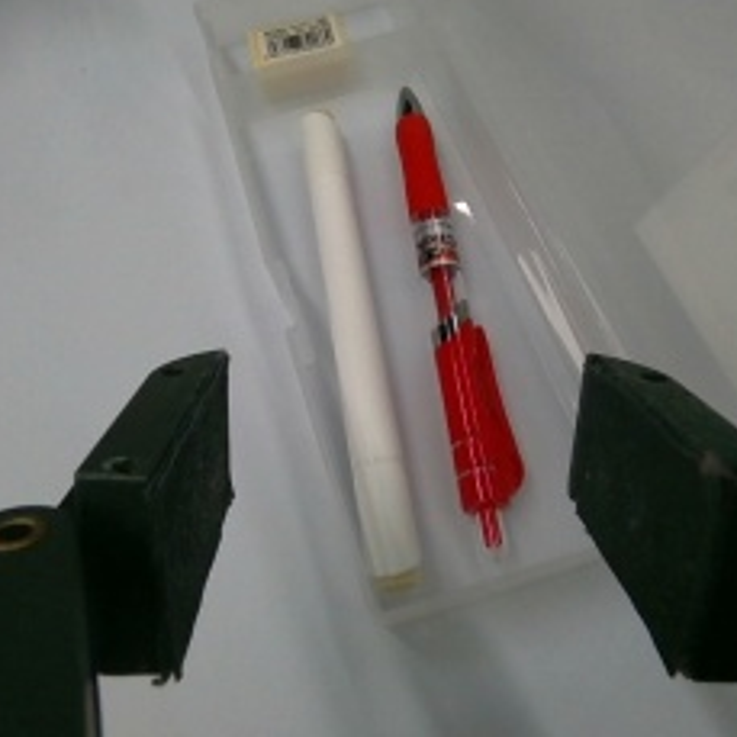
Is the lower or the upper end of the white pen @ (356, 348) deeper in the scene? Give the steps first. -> Ends: upper (315, 110); lower (398, 587)
Axis, lower to upper (right, down, forward): x=-0.16, y=-0.89, z=0.44
Result: upper
